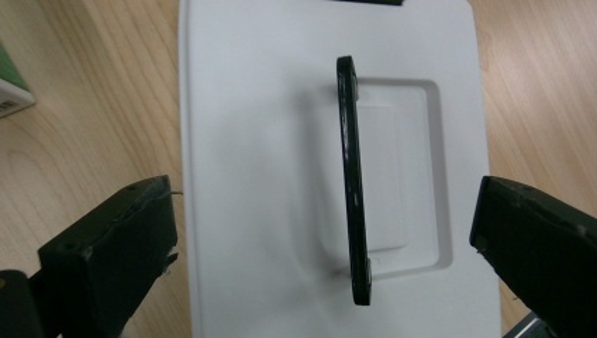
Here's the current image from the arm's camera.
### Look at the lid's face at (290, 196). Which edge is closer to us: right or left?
Left.

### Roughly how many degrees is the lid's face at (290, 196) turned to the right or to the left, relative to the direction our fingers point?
15° right.

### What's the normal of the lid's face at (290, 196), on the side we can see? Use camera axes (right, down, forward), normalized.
x=0.25, y=-0.05, z=-0.97

